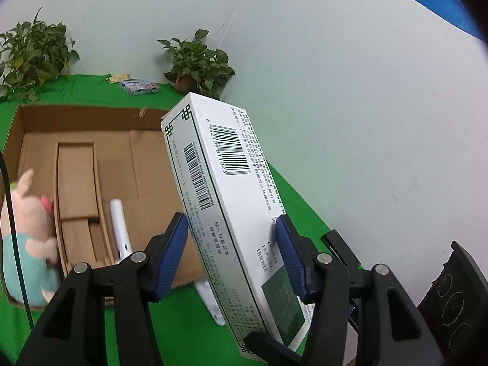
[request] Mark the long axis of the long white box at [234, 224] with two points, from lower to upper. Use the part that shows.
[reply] [273, 353] and [197, 91]
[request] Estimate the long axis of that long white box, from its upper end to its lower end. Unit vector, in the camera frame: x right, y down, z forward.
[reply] [0.29, 0.95, -0.15]
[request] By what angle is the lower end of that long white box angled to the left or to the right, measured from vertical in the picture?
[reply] 16° right
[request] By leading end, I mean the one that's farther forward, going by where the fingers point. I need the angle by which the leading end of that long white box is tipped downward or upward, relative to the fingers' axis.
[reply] 59° up
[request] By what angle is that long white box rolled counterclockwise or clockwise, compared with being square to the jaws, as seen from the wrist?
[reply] 18° CCW
